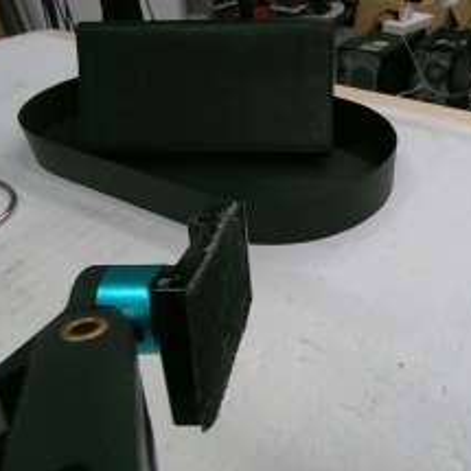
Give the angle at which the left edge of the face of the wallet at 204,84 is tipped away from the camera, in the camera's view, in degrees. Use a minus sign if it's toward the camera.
19
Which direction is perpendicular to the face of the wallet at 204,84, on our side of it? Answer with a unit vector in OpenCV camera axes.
x=-0.26, y=0.04, z=-0.96
